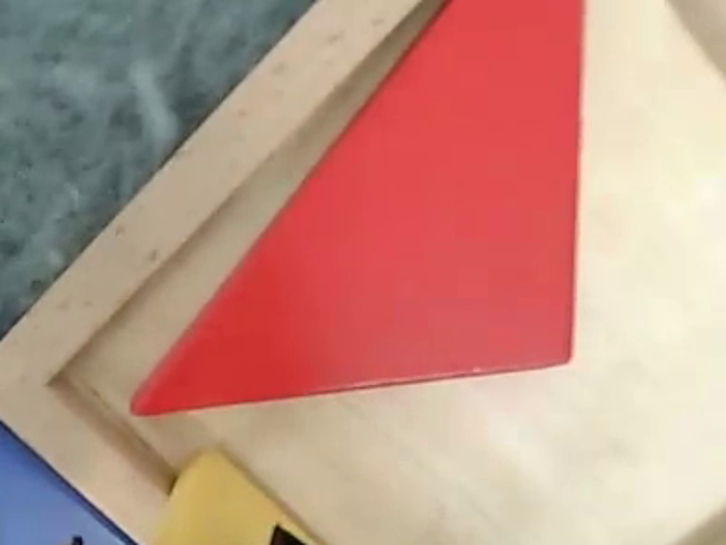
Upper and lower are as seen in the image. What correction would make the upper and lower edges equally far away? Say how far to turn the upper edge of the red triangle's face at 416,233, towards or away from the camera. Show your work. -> Normal (right, down, forward): [0.19, 0.14, -0.97]
Result: turn it 6° away from the camera
